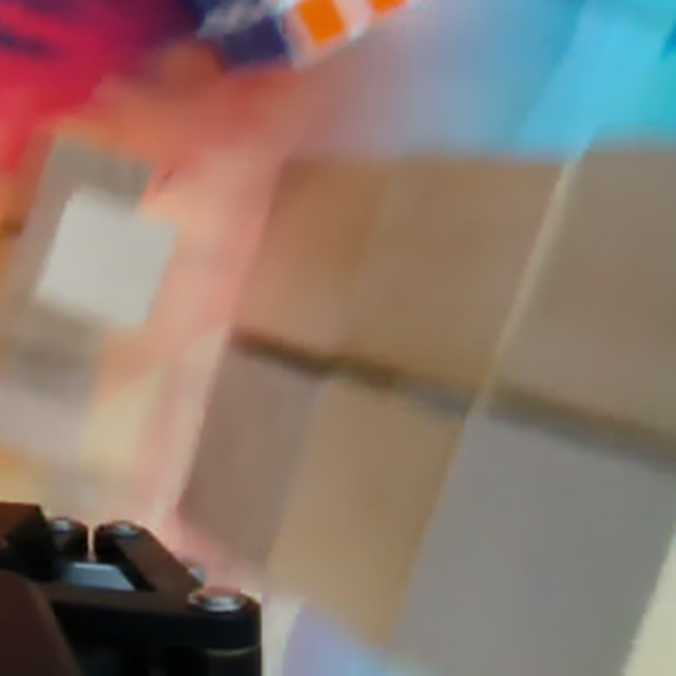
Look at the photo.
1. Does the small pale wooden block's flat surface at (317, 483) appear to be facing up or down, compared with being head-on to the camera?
Up
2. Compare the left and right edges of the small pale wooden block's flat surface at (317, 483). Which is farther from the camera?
Left
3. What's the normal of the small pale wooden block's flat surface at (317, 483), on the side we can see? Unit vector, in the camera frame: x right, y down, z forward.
x=-0.82, y=-0.26, z=-0.50
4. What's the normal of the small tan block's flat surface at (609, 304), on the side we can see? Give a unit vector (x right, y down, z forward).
x=-0.80, y=-0.31, z=-0.52
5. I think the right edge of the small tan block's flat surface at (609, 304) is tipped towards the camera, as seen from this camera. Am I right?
Yes
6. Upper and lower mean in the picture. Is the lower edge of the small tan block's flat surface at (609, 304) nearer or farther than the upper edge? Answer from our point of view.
Nearer
